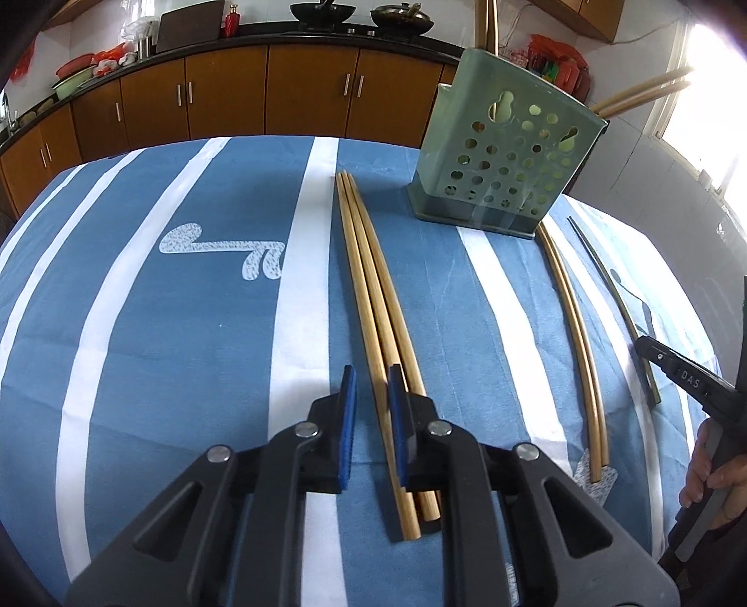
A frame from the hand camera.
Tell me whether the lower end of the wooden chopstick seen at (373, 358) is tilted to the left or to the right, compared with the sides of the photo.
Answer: right
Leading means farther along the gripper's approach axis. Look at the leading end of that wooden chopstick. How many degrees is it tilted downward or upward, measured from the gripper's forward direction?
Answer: up by 40 deg
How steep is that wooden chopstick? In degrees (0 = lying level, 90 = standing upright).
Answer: 1 deg
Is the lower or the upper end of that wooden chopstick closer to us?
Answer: lower
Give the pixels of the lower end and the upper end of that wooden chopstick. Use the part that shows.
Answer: (409, 540) and (339, 173)
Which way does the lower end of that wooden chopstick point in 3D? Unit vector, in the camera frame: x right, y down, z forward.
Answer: x=0.17, y=0.81, z=-0.56
